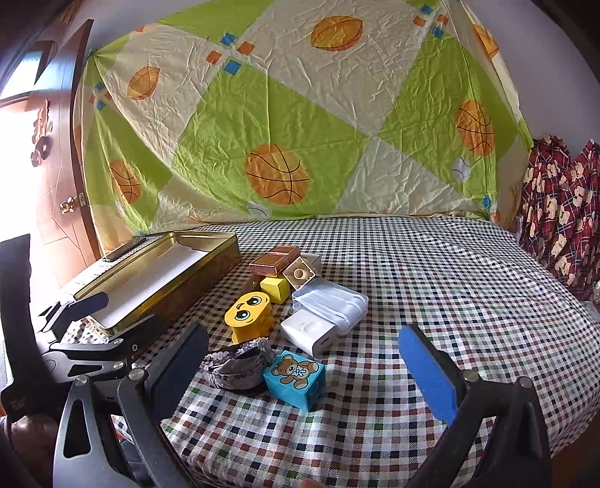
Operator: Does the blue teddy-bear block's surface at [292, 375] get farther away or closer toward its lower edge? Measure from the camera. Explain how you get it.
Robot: Normal (right, down, forward): [-0.10, -0.92, -0.38]
Result: closer
